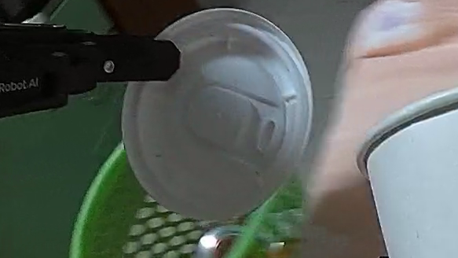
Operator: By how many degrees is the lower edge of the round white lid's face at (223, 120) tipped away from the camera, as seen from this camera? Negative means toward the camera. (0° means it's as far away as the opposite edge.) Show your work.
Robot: Normal (right, down, forward): x=-0.23, y=0.05, z=-0.97
Result: 2
